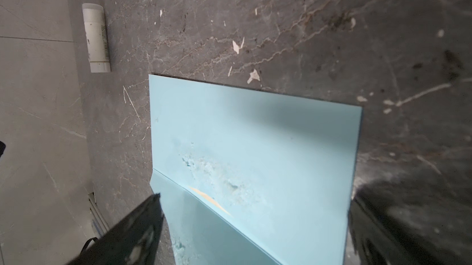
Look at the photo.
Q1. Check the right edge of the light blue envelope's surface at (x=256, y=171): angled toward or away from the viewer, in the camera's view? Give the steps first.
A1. Normal (right, down, forward): [-0.69, 0.24, -0.68]
Result: Toward

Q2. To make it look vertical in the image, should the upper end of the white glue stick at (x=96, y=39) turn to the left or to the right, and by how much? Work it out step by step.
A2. Ends: upper (x=92, y=3); lower (x=101, y=72)
Result: Turn it 7 deg right

